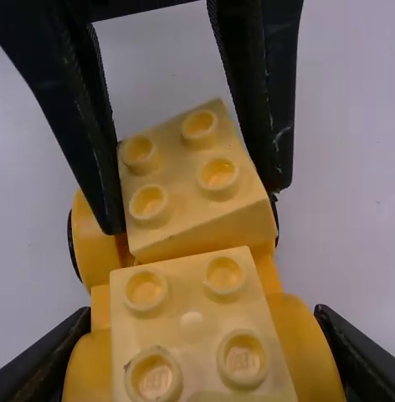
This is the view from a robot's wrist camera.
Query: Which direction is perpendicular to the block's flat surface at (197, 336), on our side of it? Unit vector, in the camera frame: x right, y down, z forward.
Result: [-0.06, -0.61, -0.79]
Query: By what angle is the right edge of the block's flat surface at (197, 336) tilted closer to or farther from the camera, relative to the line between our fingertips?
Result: 2° closer
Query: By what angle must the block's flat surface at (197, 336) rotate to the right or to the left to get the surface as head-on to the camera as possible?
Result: turn it 3° right
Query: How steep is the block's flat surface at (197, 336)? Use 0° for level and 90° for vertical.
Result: 0°
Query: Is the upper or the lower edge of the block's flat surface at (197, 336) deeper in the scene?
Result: upper
